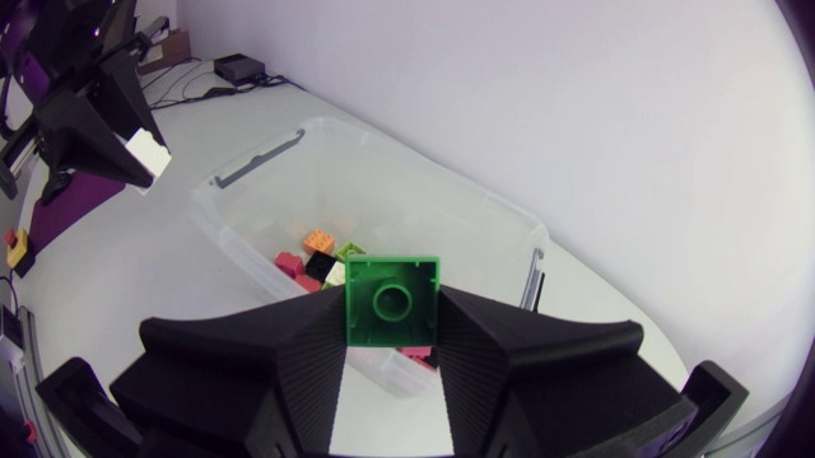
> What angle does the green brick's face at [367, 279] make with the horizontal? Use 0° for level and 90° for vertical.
41°.
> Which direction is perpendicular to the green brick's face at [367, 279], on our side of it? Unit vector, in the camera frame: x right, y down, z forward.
(0.15, -0.02, -0.99)
